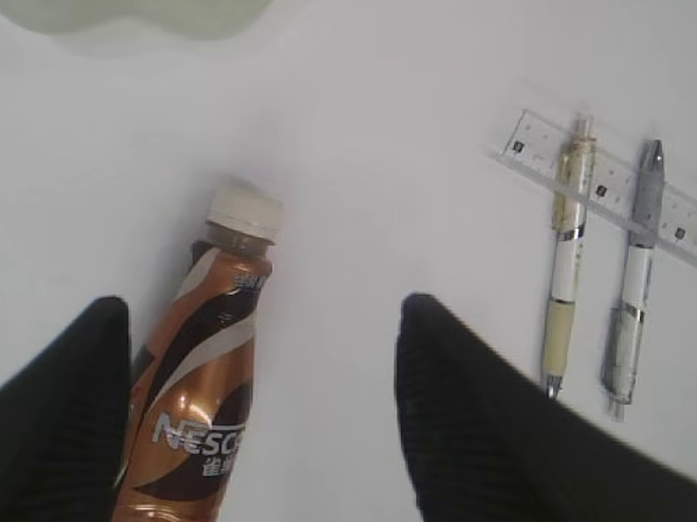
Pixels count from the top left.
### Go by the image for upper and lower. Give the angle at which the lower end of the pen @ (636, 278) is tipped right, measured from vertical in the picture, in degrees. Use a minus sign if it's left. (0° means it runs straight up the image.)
-10

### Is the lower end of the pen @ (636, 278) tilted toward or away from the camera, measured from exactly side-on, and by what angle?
7 degrees away.

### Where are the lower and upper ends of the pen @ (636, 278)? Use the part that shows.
(612, 418) and (660, 141)

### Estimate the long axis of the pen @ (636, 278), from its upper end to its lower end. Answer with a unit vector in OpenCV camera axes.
x=-0.15, y=0.97, z=0.16

